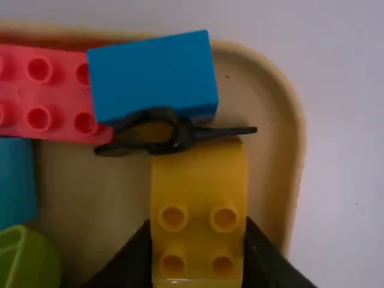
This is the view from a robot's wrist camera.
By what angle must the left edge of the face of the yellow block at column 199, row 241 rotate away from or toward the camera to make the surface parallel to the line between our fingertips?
0 degrees

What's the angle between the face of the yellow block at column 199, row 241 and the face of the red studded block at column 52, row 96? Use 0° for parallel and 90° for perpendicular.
3 degrees

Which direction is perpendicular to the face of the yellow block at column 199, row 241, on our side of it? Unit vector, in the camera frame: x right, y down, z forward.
x=-0.02, y=0.04, z=-1.00

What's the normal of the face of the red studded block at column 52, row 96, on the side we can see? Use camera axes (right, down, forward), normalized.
x=-0.05, y=0.09, z=-0.99

